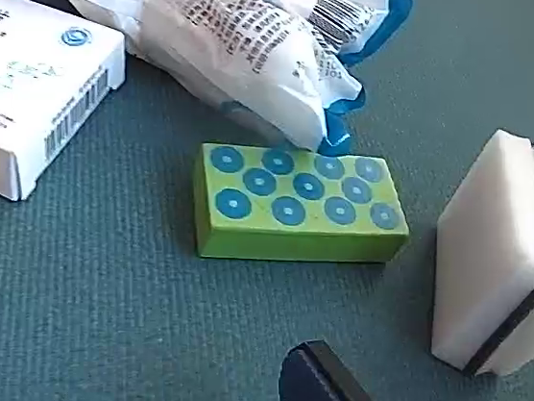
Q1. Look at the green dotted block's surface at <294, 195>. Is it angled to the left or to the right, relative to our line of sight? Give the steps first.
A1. Normal (right, down, forward): (0.29, -0.60, -0.74)
Result: Right

